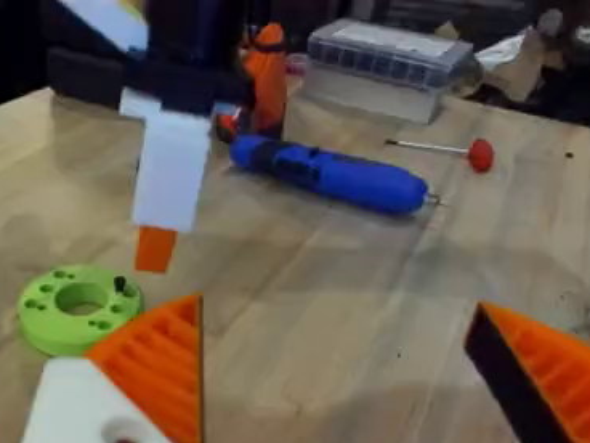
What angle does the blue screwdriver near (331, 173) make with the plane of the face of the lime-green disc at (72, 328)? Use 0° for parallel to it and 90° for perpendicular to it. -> 1°
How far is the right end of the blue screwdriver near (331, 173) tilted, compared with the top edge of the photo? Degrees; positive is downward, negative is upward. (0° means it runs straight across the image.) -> 15
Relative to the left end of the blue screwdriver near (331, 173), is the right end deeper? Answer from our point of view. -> no
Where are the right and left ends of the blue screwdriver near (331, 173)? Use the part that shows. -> (437, 202) and (231, 146)
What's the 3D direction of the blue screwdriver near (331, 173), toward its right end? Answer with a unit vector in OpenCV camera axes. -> x=0.91, y=0.29, z=-0.30
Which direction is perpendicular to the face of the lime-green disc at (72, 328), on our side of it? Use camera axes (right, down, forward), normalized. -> x=0.14, y=-0.85, z=-0.51
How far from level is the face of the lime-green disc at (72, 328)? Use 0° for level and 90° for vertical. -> 1°
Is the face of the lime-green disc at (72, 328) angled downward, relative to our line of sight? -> no
